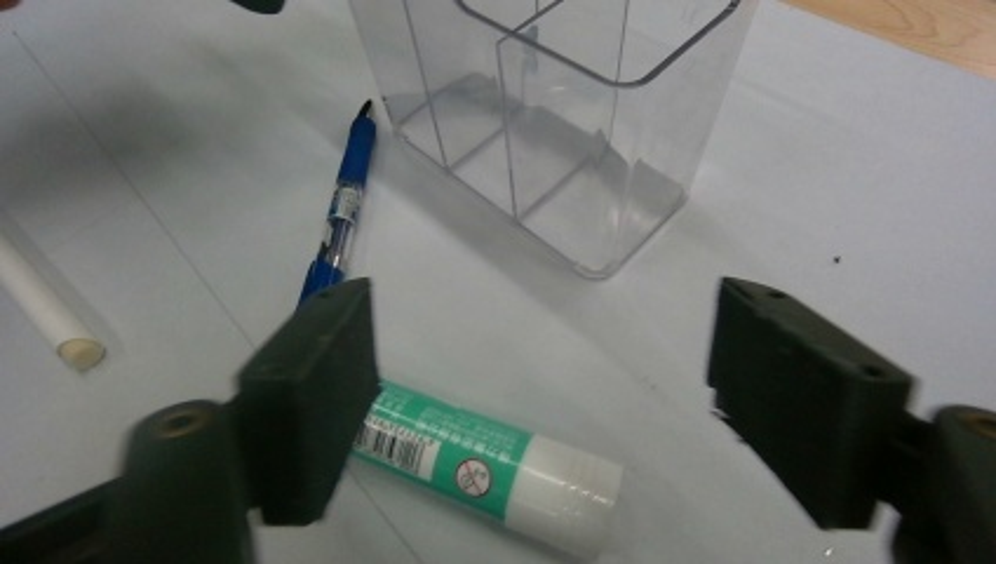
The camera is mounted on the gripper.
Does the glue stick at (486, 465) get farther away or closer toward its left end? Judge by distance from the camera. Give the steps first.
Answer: Ends: left (366, 415); right (612, 517)
Axis, right to left (right, down, forward): x=-0.92, y=-0.30, z=0.23
Result: farther away
